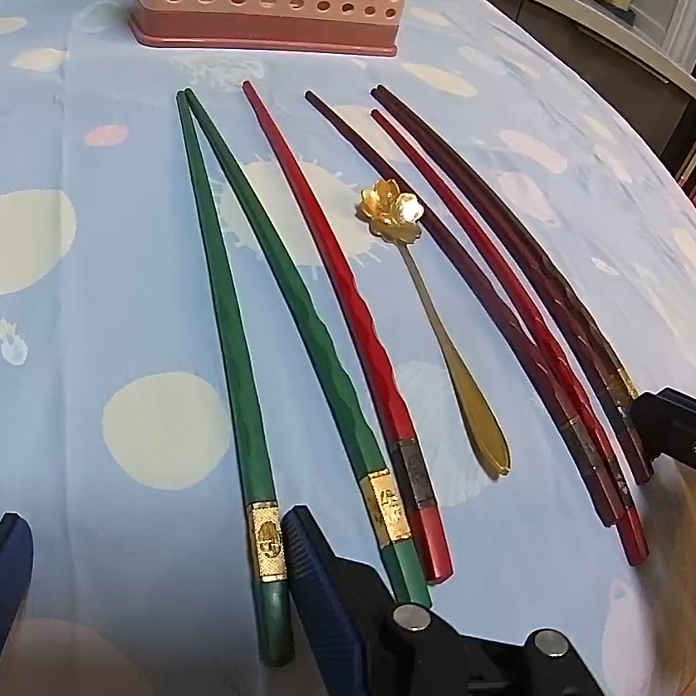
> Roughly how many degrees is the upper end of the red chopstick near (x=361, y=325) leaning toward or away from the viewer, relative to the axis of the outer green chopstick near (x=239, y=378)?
2° toward.
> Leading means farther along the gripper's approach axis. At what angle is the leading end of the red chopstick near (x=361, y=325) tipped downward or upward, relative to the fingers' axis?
45° up.
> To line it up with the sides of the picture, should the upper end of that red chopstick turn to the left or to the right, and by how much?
Turn it 21° right.
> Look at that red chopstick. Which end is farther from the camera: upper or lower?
Upper.
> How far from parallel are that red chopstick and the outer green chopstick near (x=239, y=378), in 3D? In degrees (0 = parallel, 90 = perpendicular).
3°.
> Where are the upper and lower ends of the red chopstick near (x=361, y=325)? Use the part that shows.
(x=243, y=82) and (x=439, y=583)
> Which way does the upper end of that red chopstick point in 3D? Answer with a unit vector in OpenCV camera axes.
[-0.30, -0.83, 0.47]
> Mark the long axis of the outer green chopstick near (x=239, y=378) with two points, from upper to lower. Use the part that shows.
(x=178, y=93) and (x=281, y=666)
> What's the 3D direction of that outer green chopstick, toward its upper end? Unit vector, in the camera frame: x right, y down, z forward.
[-0.26, -0.83, 0.50]
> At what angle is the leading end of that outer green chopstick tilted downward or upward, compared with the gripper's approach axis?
44° up.
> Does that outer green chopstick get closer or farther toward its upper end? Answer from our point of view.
Farther.
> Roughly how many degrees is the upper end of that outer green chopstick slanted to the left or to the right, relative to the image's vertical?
10° left.
